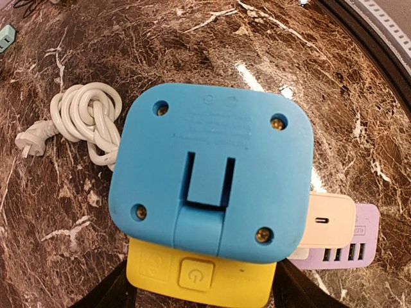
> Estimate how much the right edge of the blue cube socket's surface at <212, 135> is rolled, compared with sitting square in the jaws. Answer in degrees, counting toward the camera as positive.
6
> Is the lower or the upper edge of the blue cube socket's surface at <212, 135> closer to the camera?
lower
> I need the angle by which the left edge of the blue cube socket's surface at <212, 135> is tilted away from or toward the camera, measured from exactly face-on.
away by 5°
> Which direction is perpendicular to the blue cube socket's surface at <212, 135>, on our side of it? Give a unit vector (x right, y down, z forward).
(-0.10, -0.24, -0.97)
